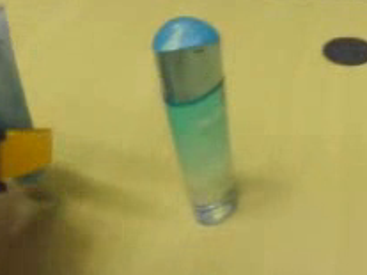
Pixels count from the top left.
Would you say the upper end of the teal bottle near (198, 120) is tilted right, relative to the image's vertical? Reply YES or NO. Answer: NO
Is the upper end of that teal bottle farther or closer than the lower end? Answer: Closer.
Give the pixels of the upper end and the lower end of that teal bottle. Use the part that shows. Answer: (182, 16) and (219, 223)
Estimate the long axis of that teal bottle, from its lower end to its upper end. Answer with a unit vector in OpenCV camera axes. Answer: [-0.14, -0.74, -0.66]
